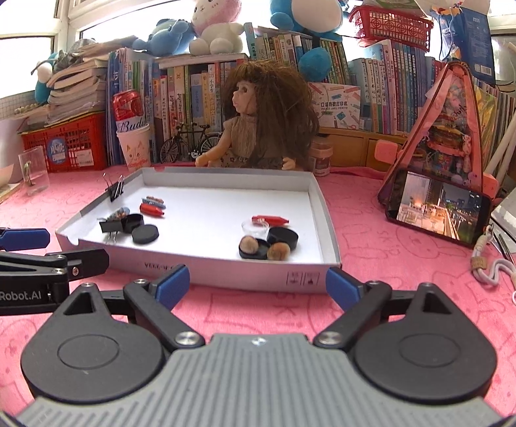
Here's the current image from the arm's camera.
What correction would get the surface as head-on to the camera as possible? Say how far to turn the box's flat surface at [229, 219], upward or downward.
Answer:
Turn it 60° downward
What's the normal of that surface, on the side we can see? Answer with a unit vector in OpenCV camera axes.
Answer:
[0.02, -0.88, -0.48]
